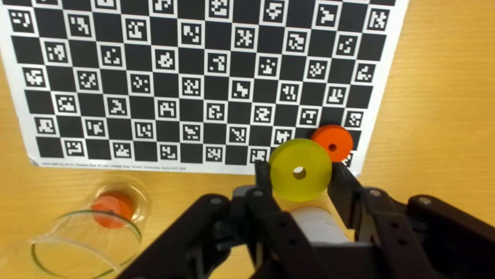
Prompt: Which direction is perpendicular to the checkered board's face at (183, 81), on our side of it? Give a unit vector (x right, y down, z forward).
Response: [0.05, 0.41, -0.91]

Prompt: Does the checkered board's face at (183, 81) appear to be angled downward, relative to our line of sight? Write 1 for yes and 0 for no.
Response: 1

